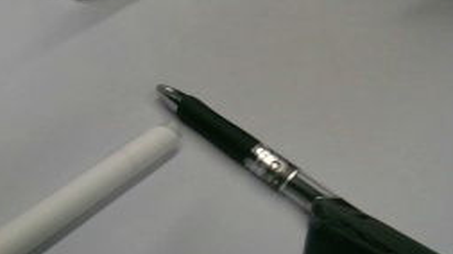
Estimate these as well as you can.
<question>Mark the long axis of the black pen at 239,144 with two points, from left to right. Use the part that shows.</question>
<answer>157,87 and 327,206</answer>
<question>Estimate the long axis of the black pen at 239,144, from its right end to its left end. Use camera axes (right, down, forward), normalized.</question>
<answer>x=-0.78, y=-0.57, z=0.26</answer>
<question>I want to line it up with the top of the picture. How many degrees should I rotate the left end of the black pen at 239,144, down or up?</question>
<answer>Turn it down by 35 deg</answer>
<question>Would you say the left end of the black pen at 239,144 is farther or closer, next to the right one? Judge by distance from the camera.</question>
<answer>Farther</answer>
